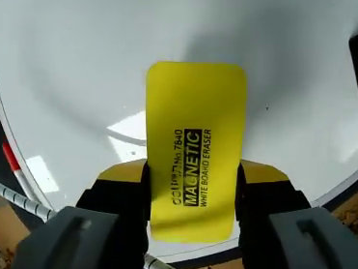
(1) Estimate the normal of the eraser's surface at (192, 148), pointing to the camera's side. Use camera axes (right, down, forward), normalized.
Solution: (-0.04, 0.21, -0.98)
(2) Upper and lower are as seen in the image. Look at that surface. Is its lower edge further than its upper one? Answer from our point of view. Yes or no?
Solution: Yes
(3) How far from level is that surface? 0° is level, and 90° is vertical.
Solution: 7 degrees
